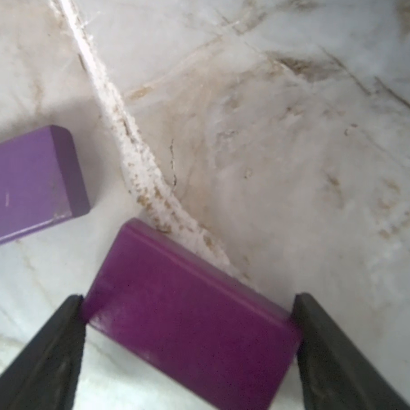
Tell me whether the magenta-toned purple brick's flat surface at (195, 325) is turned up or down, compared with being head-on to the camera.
down
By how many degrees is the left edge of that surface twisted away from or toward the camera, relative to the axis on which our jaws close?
5° away
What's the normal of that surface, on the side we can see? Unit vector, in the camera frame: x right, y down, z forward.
x=-0.04, y=0.11, z=-0.99
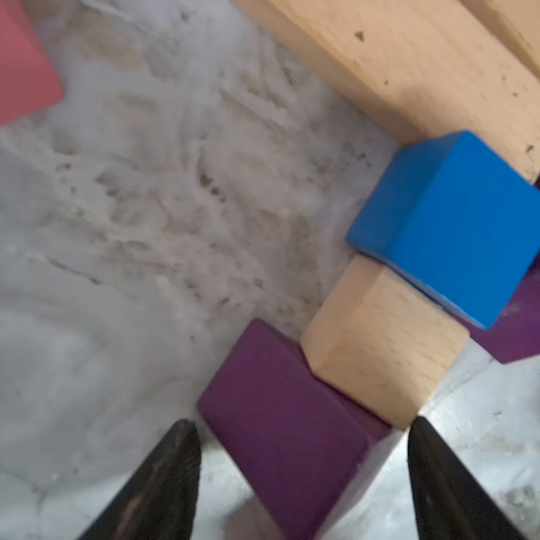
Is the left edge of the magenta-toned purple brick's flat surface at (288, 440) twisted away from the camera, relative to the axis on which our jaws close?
yes
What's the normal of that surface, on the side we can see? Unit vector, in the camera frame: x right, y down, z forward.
x=-0.49, y=-0.19, z=-0.85
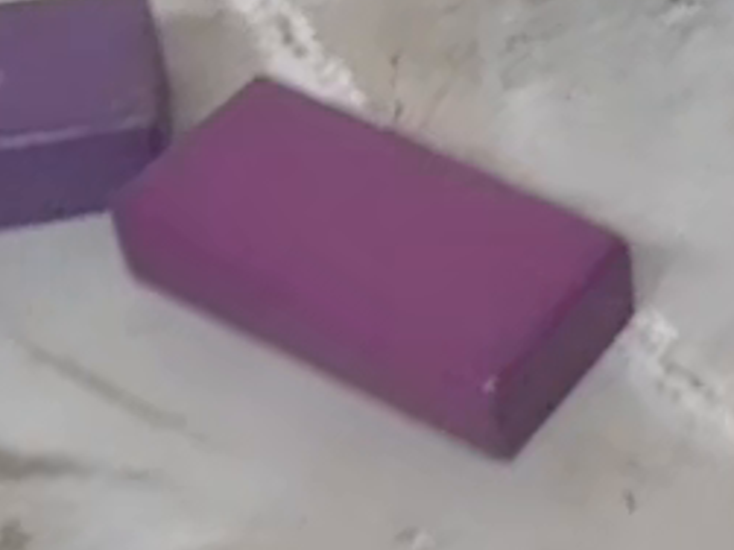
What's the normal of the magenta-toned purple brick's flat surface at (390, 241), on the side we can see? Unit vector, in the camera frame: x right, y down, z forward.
x=-0.18, y=-0.67, z=-0.72
